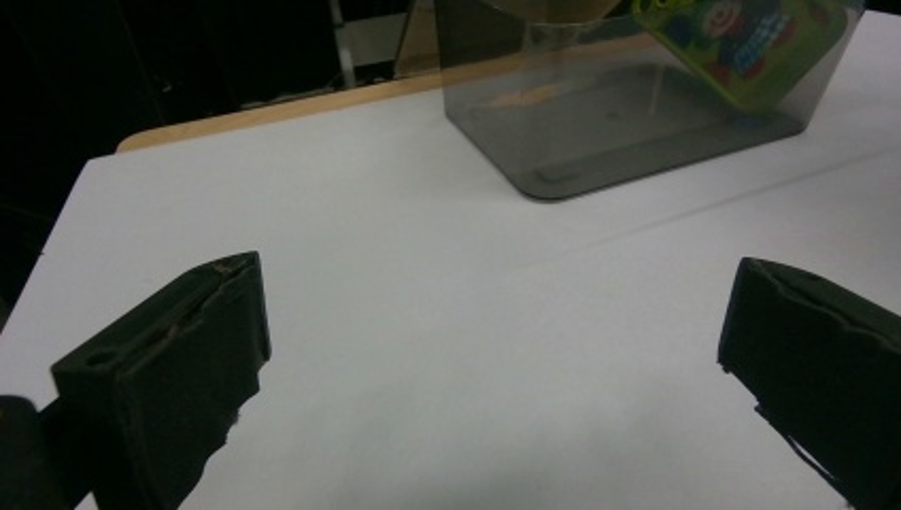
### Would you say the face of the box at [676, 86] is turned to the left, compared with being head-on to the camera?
No.

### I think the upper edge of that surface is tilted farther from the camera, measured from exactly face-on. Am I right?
No.

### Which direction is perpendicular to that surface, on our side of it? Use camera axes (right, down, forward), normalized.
(0.35, 0.58, -0.73)

